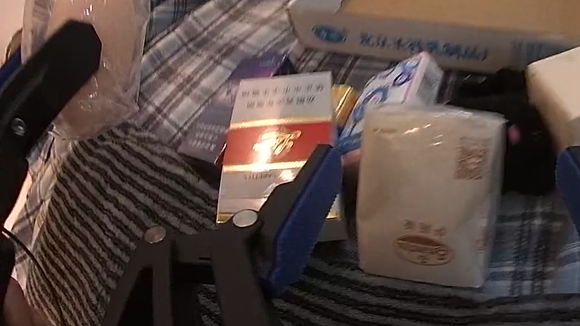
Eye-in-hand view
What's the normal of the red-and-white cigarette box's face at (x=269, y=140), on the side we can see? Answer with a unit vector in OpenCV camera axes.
(-0.28, -0.54, -0.79)
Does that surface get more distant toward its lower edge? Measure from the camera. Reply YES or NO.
NO
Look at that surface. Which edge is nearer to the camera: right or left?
right
